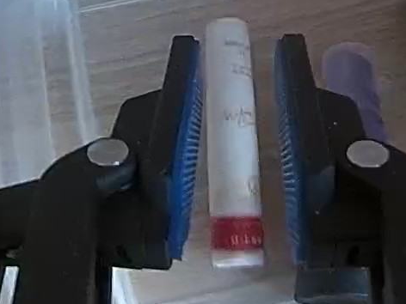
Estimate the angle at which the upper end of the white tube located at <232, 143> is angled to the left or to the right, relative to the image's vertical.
Left by 4 deg.
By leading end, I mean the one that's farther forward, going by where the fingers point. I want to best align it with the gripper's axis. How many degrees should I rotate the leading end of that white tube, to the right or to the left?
Turn it right by 5 deg.
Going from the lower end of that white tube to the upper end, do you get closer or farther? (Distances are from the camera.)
Farther.
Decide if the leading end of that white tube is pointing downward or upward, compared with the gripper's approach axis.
Up.
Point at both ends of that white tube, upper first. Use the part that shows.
<223, 18> and <241, 267>
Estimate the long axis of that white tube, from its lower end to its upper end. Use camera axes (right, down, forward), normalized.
(-0.04, -0.96, 0.28)
